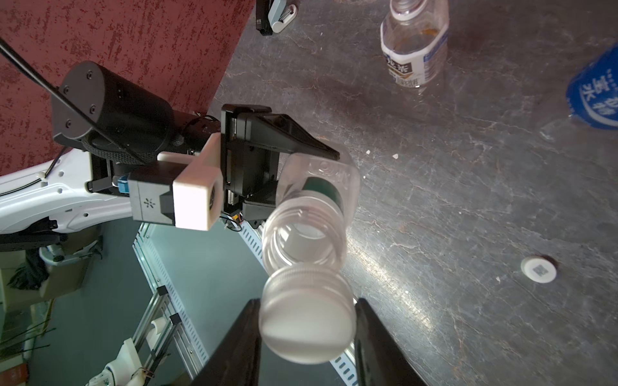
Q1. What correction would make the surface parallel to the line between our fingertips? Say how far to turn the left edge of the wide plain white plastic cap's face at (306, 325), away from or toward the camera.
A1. 0°

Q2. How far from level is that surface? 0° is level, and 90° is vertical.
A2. 31°

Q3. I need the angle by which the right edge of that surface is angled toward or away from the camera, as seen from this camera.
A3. toward by 1°

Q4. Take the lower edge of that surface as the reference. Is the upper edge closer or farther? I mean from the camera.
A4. closer

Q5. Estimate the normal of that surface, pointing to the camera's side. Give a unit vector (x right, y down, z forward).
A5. x=0.00, y=0.17, z=-0.98

